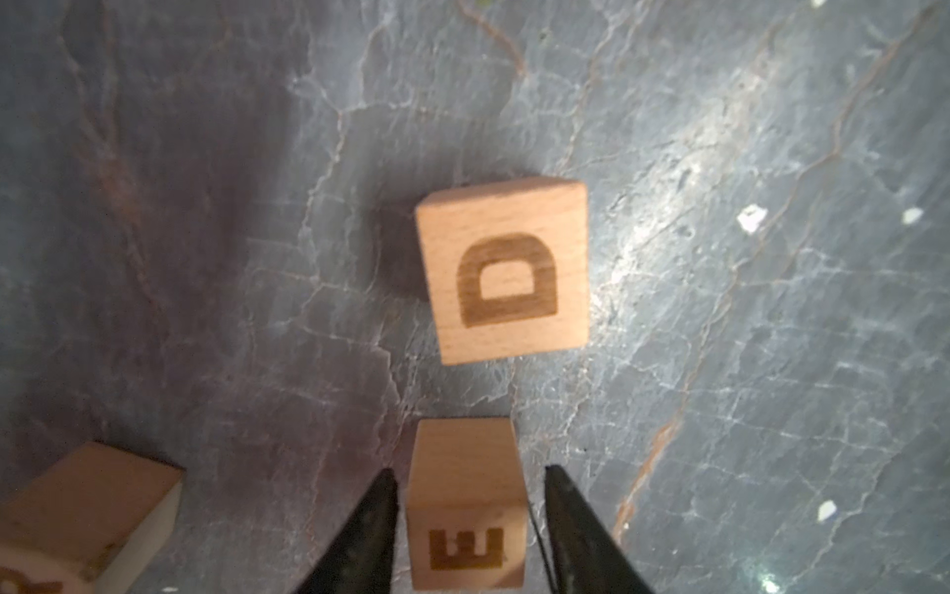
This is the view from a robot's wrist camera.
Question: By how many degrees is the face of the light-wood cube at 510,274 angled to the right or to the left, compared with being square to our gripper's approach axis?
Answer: 2° to the right

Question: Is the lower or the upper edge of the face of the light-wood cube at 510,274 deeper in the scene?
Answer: the lower edge

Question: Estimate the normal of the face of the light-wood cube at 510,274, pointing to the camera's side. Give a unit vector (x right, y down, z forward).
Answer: x=0.04, y=0.35, z=-0.94

